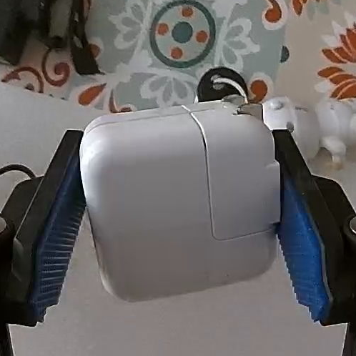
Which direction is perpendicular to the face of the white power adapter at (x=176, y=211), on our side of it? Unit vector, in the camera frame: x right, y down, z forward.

x=0.18, y=0.24, z=-0.95

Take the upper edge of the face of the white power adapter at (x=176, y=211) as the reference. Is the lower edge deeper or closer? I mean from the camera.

deeper

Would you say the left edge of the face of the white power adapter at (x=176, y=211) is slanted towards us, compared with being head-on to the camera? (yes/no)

yes

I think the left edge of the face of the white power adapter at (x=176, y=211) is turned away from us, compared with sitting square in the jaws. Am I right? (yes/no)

no

